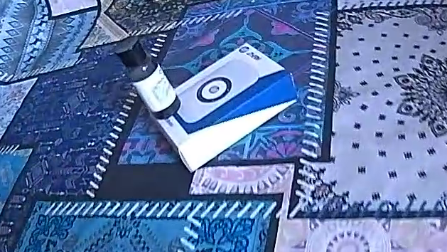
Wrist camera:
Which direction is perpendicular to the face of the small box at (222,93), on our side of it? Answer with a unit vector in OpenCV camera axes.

(-0.32, -0.66, -0.68)

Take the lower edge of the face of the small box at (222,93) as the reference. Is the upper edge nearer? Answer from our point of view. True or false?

False.

